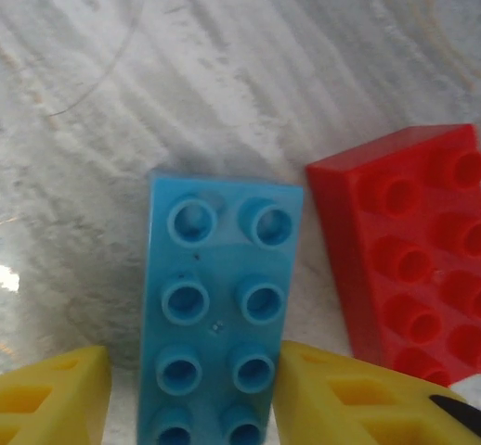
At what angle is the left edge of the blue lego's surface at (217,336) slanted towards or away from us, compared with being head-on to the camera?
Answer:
13° towards us
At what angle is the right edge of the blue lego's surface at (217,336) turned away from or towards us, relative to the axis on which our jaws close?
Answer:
7° away from us
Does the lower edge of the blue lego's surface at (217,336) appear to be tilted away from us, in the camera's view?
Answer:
yes
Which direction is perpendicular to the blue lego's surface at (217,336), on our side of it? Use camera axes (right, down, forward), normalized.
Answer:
(0.26, 0.22, -0.94)
